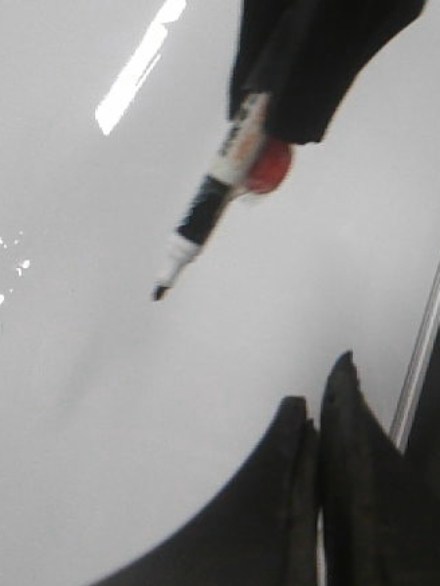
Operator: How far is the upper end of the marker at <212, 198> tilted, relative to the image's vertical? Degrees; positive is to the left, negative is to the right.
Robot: -28
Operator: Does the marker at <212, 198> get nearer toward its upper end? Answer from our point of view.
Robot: yes
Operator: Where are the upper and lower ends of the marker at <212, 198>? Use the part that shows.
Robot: <268, 94> and <157, 300>
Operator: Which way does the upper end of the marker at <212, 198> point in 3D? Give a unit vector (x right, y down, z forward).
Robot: (0.46, -0.83, -0.31)
